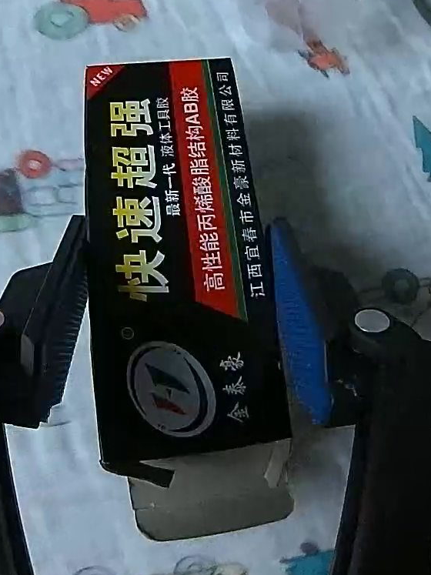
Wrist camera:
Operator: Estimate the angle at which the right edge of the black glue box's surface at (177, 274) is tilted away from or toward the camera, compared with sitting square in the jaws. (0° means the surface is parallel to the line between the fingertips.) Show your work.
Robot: Normal (right, down, forward): x=0.12, y=-0.16, z=-0.98
Line between the fingertips: x=1.00, y=-0.01, z=0.09
Result: Away from the camera by 2°
